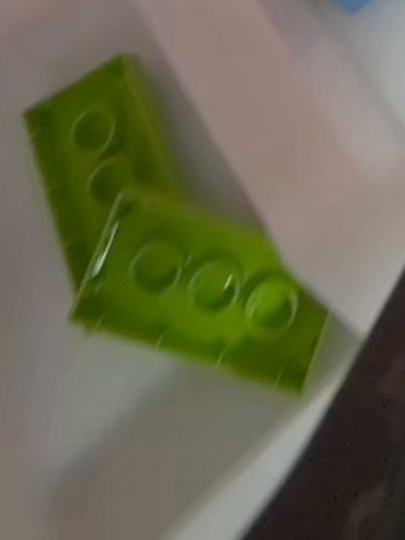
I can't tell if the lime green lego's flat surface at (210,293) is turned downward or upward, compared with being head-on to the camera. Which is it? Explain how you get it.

Normal (right, down, forward): [-0.29, 0.14, -0.95]
Result: downward

